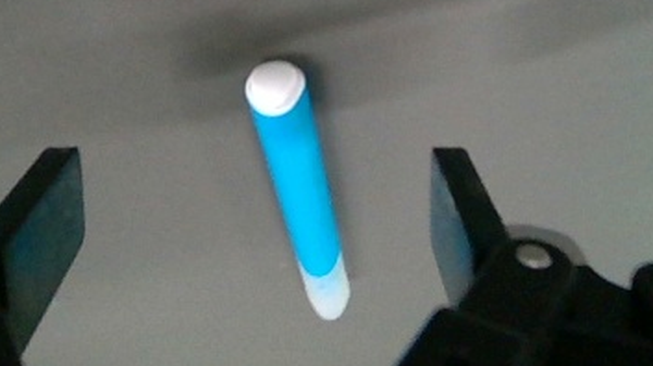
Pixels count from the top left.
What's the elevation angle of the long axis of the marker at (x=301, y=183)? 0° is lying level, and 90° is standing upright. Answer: 1°
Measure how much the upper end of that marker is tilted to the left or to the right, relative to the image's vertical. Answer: 14° left
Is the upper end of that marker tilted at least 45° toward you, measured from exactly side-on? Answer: yes
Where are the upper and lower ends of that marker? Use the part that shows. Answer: (x=270, y=61) and (x=335, y=318)
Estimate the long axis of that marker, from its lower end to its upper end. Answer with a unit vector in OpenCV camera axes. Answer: [-0.10, -0.50, -0.86]
